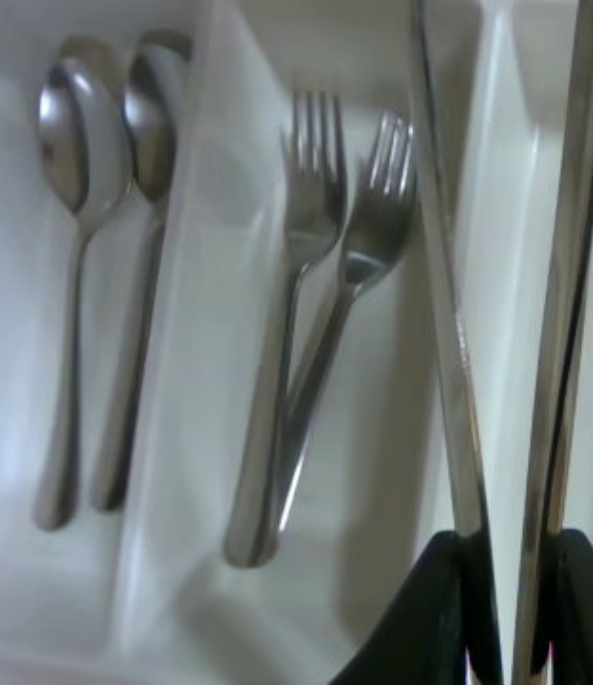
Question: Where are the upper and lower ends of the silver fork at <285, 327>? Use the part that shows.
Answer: <330, 96> and <241, 566>

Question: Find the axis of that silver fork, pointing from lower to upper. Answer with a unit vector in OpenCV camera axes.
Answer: [0.18, -0.98, -0.07]

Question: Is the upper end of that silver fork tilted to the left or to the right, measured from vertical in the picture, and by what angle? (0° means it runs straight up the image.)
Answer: 11° to the right

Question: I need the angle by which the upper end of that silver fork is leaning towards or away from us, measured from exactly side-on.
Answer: 4° towards us

